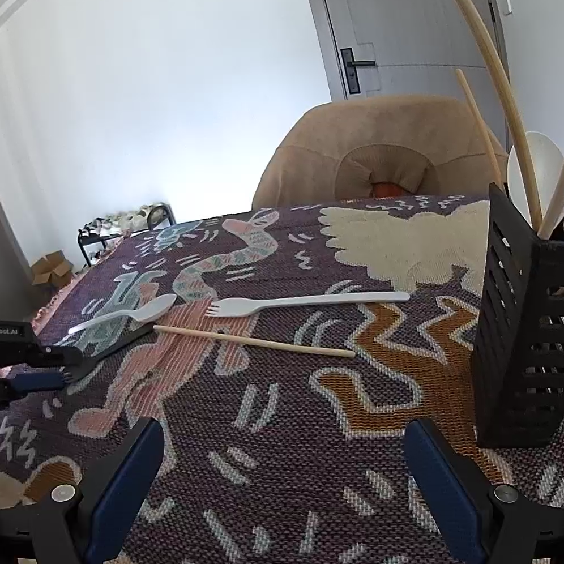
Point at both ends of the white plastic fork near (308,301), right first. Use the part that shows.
(410,294) and (206,309)

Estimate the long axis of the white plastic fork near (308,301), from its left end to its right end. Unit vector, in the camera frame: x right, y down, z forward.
(0.97, -0.09, -0.24)

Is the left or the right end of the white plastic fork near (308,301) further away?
Left.

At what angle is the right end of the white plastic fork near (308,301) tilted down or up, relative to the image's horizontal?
Up by 4 degrees.

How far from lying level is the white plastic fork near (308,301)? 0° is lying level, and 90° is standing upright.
0 degrees.

